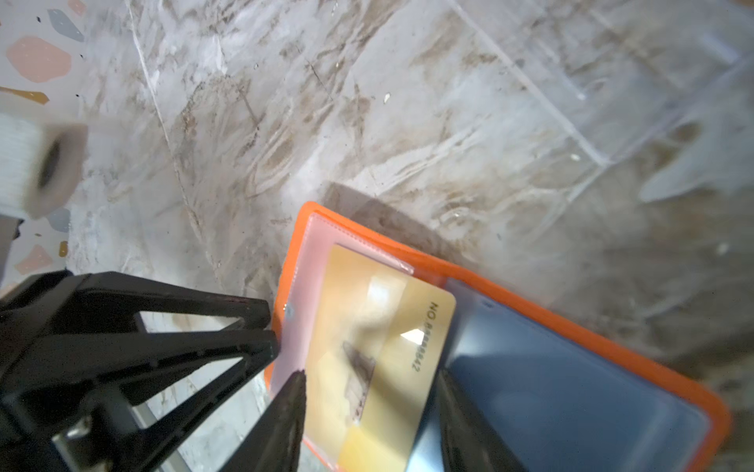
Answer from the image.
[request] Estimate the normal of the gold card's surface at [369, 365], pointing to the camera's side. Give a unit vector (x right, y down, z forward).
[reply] x=-0.50, y=0.01, z=-0.87
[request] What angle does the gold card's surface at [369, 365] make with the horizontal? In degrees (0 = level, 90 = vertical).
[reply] 1°
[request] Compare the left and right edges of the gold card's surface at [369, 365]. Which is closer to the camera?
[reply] right
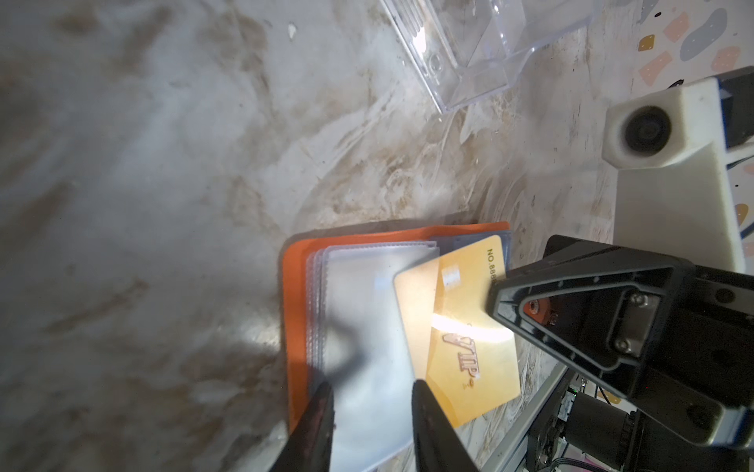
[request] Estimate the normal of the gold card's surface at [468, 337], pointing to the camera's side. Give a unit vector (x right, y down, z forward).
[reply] x=0.28, y=0.11, z=-0.95
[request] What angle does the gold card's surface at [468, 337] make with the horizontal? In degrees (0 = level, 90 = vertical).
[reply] 25°
